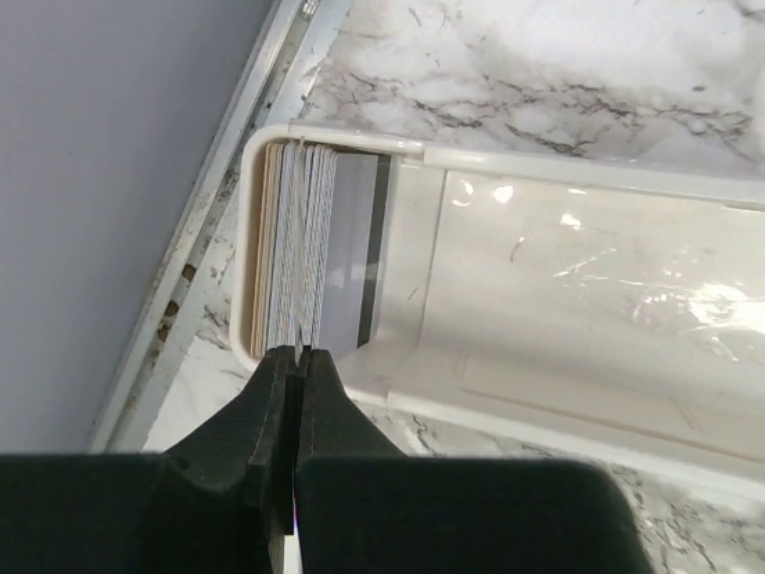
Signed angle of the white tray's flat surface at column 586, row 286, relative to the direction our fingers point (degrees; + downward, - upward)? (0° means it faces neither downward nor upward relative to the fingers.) -39
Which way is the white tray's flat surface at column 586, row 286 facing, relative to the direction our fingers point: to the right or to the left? to the left
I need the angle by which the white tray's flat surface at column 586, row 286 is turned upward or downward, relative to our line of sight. downward by 10°
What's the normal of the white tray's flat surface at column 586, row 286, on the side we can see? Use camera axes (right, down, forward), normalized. x=-0.25, y=0.17, z=-0.95
